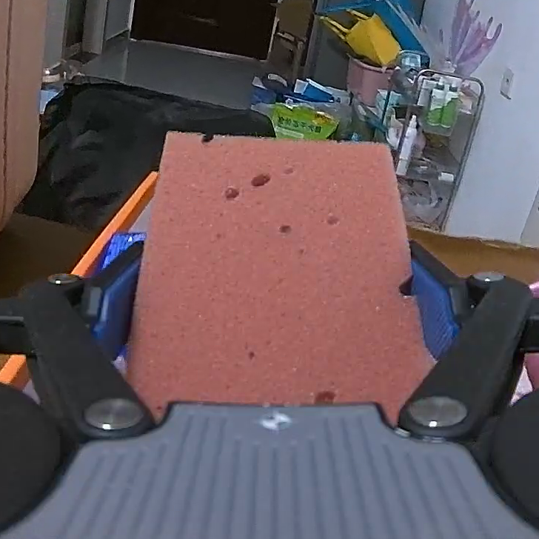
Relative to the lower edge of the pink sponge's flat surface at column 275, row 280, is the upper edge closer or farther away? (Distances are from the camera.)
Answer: Farther away
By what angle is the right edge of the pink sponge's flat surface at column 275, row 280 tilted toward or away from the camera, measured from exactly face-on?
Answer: Away by 5 degrees
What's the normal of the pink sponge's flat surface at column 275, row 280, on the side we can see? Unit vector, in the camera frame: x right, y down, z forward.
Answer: (0.06, -0.55, -0.83)
